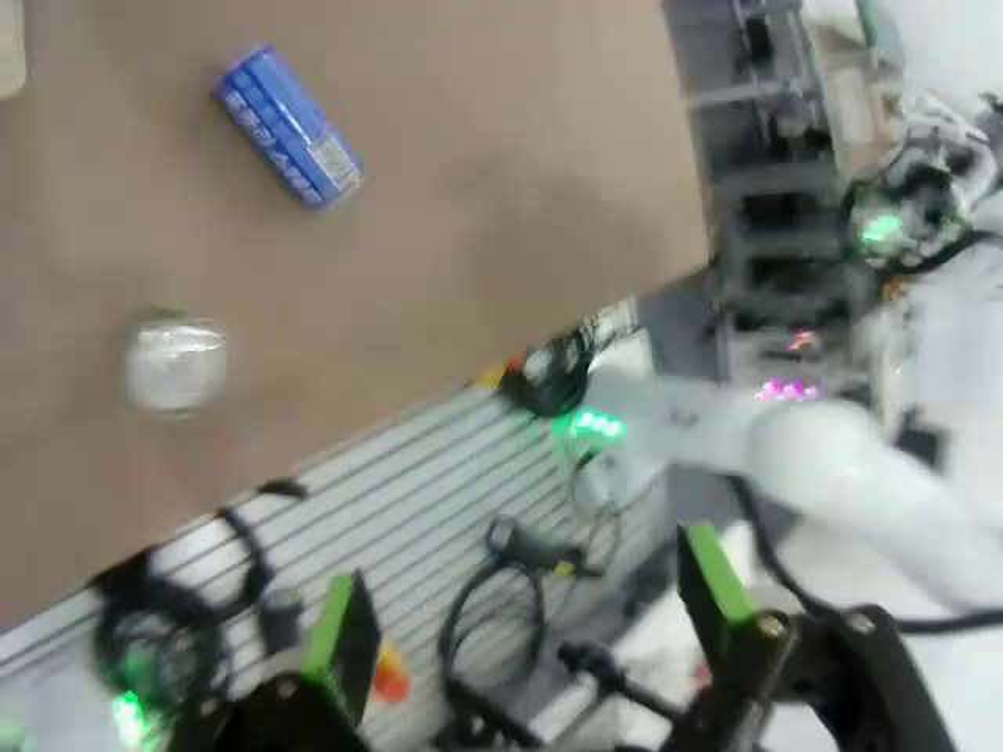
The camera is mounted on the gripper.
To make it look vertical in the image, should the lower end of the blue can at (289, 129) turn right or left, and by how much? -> turn it 39 degrees left
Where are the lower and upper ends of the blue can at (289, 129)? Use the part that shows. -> (344, 196) and (234, 62)
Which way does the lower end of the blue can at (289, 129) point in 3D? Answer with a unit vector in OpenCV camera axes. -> x=0.53, y=0.66, z=0.54
